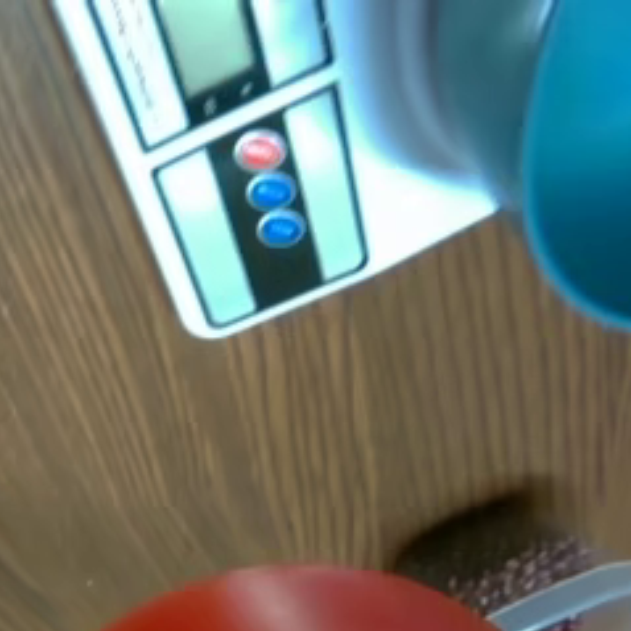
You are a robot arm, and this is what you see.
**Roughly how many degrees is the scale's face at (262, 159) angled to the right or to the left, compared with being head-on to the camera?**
right by 22 degrees

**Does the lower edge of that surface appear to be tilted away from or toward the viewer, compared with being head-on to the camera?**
away

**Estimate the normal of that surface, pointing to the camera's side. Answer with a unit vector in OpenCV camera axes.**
x=0.36, y=0.60, z=-0.72

